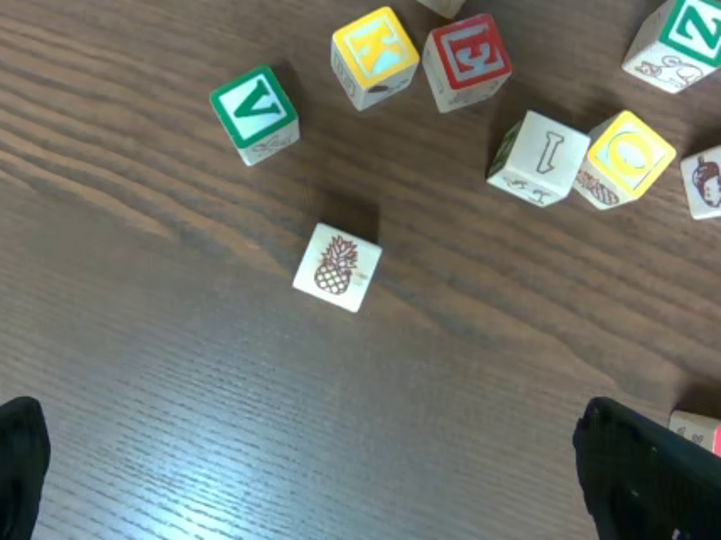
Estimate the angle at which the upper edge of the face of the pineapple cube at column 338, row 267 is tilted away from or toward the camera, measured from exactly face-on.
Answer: Away by 3°
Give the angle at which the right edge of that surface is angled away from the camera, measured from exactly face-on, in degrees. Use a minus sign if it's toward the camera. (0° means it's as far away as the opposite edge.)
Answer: 2
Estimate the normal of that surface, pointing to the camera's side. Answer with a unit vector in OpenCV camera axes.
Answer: x=0.08, y=-0.04, z=-1.00
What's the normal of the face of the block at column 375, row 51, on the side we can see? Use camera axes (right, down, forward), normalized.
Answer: x=0.08, y=0.00, z=-1.00
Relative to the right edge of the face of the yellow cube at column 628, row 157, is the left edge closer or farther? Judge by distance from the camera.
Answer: Closer
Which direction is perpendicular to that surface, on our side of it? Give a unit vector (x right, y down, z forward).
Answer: x=0.07, y=-0.03, z=-1.00
